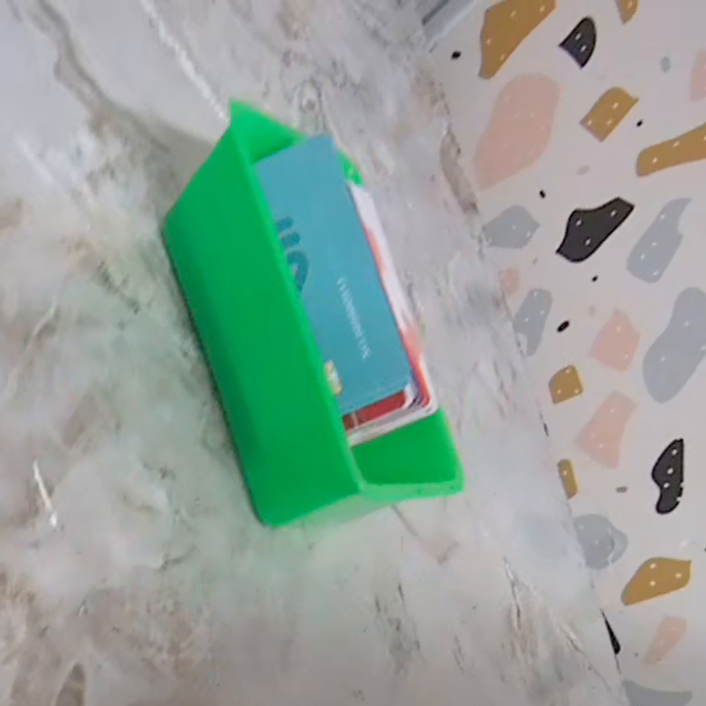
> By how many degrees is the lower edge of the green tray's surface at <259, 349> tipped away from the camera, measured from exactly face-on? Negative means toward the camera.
3
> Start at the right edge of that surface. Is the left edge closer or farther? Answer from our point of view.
Farther.
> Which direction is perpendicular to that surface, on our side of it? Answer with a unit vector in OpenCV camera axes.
[-0.62, 0.03, -0.78]
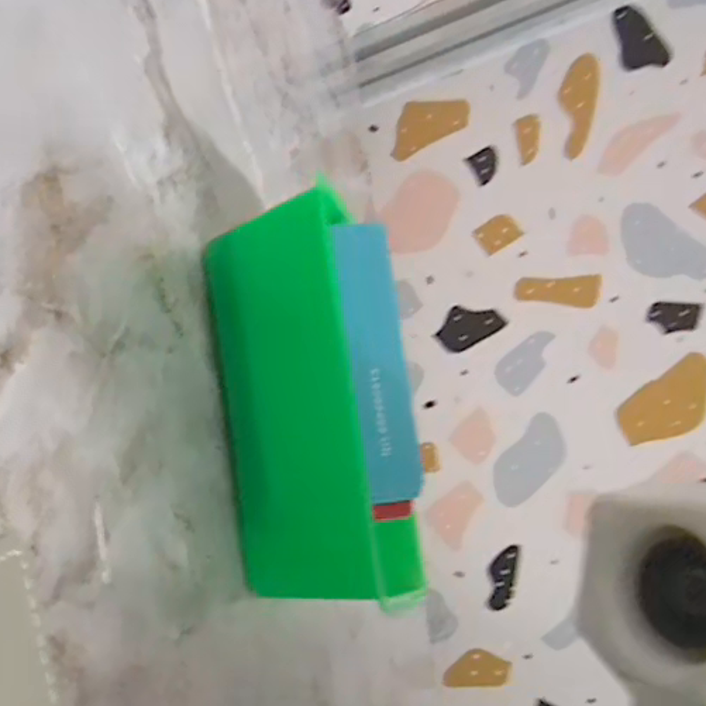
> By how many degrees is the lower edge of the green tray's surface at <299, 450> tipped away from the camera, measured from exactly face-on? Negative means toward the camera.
0
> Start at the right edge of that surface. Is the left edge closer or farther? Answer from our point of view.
Farther.
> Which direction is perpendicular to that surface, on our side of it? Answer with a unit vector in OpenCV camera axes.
[-0.45, -0.08, -0.89]
